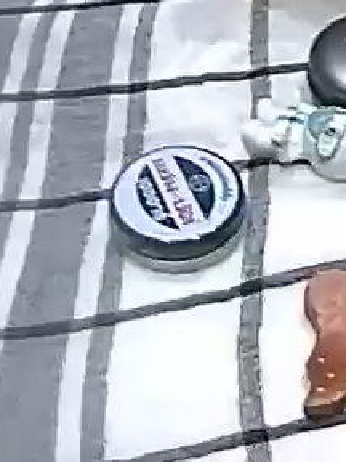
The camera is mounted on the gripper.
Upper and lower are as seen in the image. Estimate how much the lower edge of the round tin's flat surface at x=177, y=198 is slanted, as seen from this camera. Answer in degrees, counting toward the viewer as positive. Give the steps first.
Normal (right, down, forward): x=-0.07, y=-0.59, z=-0.81
Result: 38
